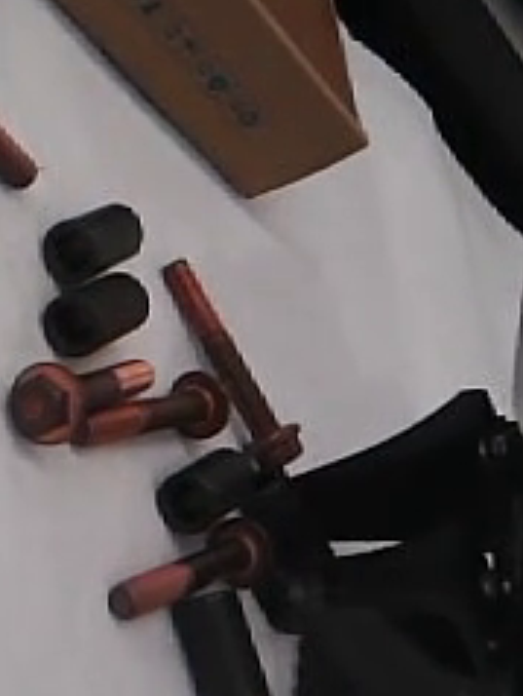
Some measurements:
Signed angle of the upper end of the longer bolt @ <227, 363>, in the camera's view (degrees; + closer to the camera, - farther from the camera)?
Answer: 6
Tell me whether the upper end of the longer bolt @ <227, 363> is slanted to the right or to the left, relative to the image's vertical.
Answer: To the left
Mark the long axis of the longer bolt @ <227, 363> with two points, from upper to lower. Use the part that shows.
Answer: <170, 263> and <286, 464>
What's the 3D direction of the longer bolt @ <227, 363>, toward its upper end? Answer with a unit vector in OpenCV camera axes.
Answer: (-0.49, -0.87, -0.10)
